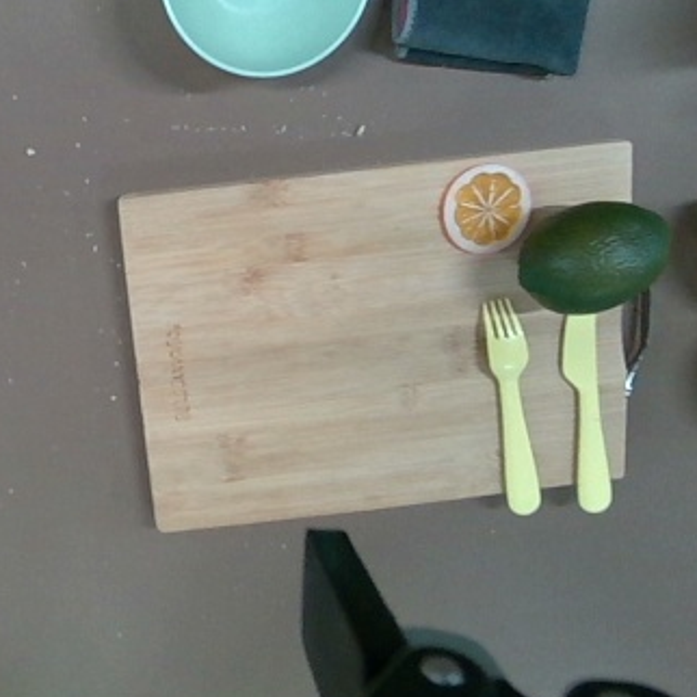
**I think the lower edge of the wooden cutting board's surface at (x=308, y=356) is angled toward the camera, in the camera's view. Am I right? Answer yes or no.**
No

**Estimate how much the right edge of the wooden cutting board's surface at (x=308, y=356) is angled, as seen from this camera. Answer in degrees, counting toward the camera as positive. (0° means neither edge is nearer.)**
-13

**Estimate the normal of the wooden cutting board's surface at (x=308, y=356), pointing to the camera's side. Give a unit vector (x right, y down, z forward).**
(0.26, 0.33, -0.91)

